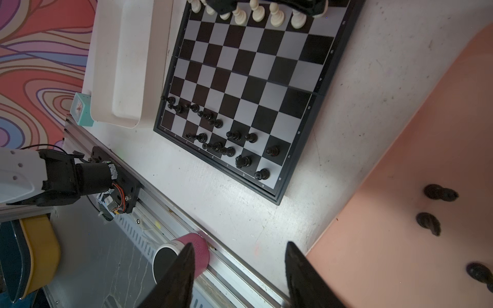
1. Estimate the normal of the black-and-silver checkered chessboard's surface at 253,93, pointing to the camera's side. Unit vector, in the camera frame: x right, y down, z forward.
[-0.43, 0.00, -0.90]
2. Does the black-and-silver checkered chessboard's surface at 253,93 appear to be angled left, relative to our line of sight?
yes
